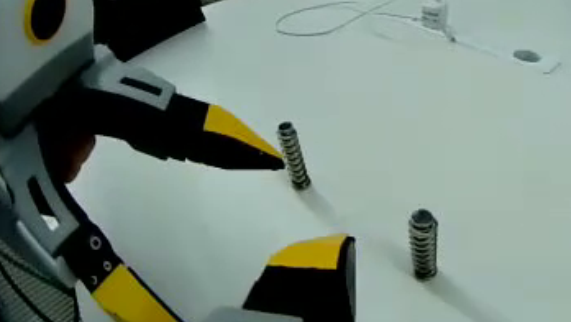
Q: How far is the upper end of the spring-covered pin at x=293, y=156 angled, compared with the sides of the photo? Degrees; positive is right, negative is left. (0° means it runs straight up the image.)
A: -16
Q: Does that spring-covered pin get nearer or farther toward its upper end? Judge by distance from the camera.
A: Nearer
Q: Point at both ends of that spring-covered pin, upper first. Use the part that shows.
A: x=284, y=122 and x=303, y=189
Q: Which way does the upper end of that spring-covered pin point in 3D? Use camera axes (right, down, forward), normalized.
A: x=-0.22, y=-0.74, z=-0.63
